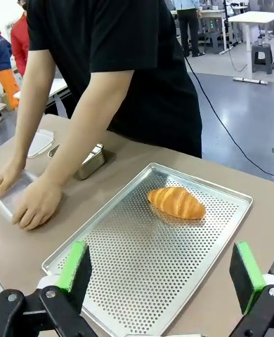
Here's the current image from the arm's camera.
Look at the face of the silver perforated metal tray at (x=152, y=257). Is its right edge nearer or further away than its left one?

Nearer

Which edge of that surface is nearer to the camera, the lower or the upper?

Lower

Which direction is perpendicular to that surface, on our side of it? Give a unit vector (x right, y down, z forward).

x=-0.24, y=-0.76, z=-0.61

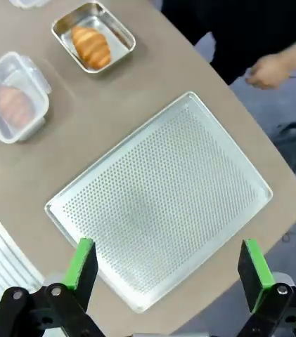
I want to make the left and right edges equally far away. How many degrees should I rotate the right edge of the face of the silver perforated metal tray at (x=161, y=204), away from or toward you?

Turn it 6° toward me

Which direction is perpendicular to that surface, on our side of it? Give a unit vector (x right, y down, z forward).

x=0.05, y=-0.08, z=-1.00

